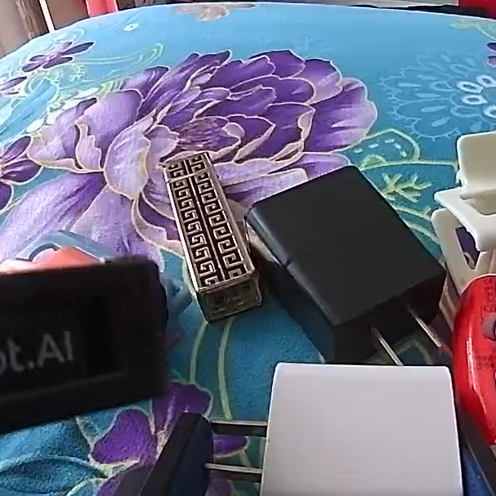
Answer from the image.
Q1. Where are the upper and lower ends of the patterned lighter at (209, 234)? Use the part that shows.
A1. (184, 153) and (236, 314)

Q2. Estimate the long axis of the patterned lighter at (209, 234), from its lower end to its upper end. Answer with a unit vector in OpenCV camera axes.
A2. [-0.26, -0.64, 0.72]

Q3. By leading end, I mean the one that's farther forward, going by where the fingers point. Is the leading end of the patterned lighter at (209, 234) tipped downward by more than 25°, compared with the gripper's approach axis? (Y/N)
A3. N

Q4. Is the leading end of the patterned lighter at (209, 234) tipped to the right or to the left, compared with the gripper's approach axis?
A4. Left

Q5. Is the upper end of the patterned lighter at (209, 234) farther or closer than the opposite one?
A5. Farther

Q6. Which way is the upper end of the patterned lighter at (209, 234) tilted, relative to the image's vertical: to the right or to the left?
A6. Left

